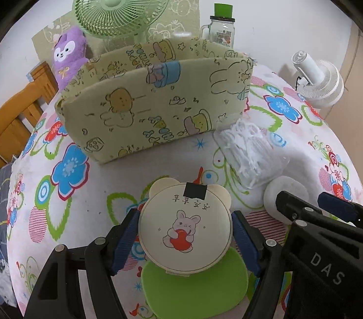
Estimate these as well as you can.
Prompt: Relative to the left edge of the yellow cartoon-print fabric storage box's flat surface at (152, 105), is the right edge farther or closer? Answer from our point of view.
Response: Farther.

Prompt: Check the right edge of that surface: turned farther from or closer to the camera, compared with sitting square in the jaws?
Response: Farther.

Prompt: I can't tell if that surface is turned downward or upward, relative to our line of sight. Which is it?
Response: Down.

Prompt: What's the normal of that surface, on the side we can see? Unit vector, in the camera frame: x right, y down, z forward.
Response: (0.32, 0.79, -0.52)

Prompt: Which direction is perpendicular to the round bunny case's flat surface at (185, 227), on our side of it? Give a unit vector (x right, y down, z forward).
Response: (-0.02, -0.58, -0.81)

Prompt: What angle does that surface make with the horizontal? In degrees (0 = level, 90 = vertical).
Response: 3°.

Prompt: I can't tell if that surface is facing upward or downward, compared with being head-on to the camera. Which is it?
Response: Up.

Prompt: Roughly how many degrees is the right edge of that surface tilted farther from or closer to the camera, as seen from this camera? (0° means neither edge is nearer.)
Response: 0°.

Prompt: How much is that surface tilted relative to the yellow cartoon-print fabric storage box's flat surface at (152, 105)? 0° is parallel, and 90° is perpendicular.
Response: 88°.

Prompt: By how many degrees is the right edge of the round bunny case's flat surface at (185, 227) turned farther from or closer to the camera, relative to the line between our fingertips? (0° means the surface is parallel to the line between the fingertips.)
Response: 1° closer.

